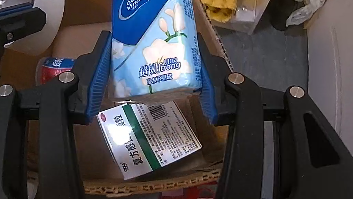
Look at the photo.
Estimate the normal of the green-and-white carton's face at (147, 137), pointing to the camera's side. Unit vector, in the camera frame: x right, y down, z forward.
(0.08, -0.28, -0.96)
